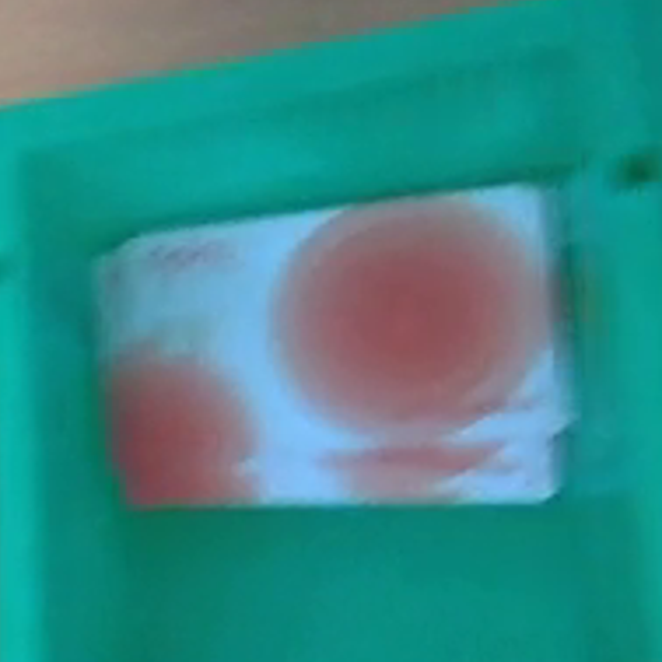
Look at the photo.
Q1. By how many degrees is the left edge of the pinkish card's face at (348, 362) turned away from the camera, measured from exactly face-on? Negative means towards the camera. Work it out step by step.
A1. Normal (right, down, forward): x=-0.06, y=-0.19, z=-0.98
Result: 3

